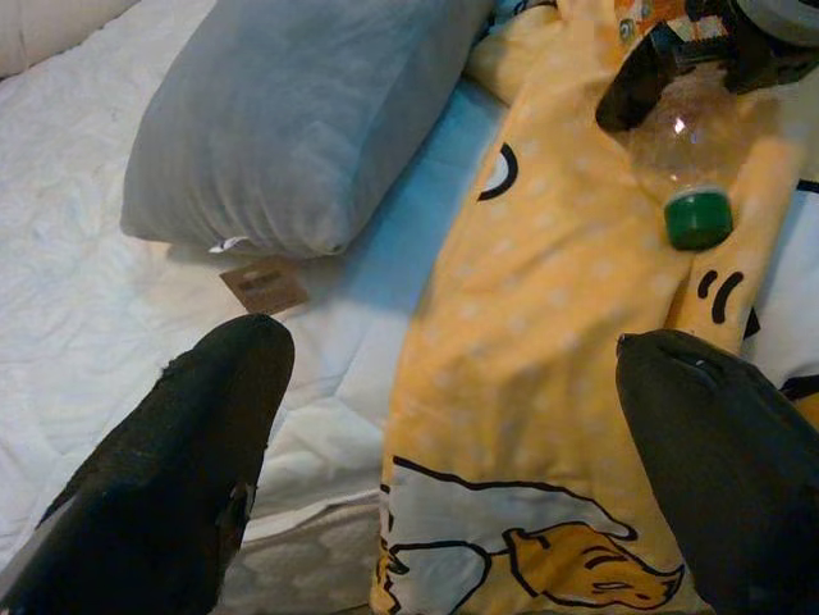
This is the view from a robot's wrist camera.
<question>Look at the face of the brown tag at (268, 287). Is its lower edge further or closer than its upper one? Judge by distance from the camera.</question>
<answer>Further</answer>
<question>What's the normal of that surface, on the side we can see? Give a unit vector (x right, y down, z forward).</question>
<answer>x=0.10, y=0.79, z=-0.60</answer>
